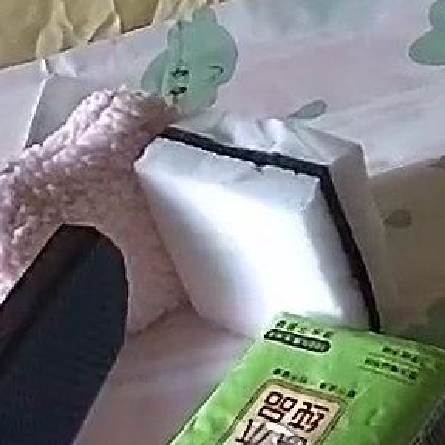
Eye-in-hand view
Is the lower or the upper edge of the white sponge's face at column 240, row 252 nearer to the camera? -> The upper edge.
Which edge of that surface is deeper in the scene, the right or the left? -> The left edge.
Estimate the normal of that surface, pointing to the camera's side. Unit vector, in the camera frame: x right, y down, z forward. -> (-0.58, 0.61, -0.53)
